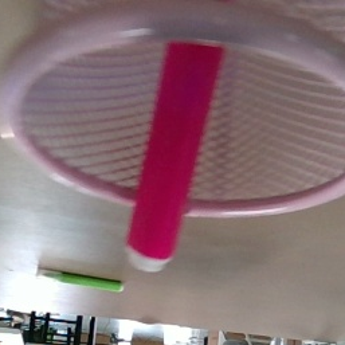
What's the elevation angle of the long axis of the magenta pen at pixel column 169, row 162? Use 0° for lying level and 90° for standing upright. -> 53°
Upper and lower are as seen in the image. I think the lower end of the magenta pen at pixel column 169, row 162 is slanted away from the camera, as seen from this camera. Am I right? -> yes
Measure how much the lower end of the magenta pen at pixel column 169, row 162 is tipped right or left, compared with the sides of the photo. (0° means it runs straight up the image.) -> left by 13°
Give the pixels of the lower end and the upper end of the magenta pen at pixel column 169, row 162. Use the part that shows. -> column 144, row 271 and column 197, row 40
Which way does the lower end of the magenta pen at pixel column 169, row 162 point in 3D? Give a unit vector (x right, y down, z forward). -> x=-0.23, y=0.95, z=0.23
